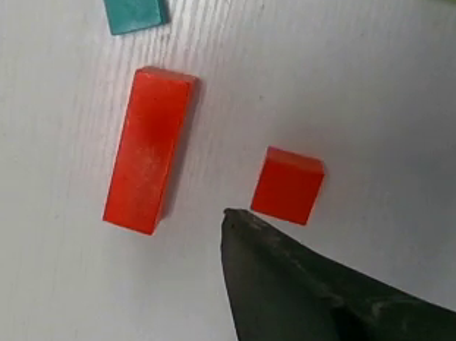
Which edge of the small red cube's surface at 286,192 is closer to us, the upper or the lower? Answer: upper
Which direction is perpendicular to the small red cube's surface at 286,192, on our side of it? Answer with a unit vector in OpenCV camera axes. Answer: [-0.10, 0.23, -0.97]
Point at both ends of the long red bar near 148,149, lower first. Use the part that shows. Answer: 128,229 and 167,69
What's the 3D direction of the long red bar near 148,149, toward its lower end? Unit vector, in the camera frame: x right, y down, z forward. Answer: [-0.26, 0.93, 0.24]
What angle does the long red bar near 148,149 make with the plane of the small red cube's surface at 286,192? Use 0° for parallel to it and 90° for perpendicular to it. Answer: 0 degrees
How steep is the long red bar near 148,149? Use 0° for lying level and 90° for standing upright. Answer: 0 degrees
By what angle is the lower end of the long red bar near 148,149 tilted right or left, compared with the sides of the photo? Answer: left by 14 degrees
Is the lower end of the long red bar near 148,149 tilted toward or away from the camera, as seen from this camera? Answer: away
